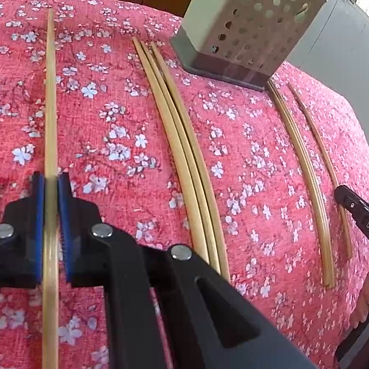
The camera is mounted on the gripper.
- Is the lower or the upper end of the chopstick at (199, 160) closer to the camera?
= Lower.
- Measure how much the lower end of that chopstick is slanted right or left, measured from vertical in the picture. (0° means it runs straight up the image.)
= Right by 17°.
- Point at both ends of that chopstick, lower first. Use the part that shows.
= (225, 283) and (151, 42)
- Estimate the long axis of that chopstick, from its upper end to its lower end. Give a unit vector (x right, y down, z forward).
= (0.26, 0.91, -0.33)
